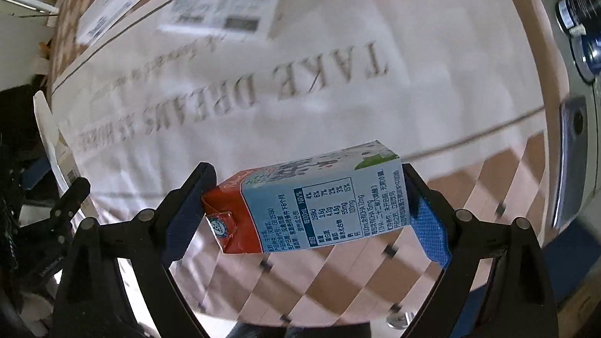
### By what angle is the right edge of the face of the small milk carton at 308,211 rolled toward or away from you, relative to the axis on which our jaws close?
Toward me by 5 degrees.

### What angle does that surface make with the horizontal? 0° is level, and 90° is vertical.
6 degrees.

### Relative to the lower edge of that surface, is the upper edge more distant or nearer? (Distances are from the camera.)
Nearer.

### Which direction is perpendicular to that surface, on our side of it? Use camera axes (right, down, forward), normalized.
x=-0.10, y=0.25, z=-0.96

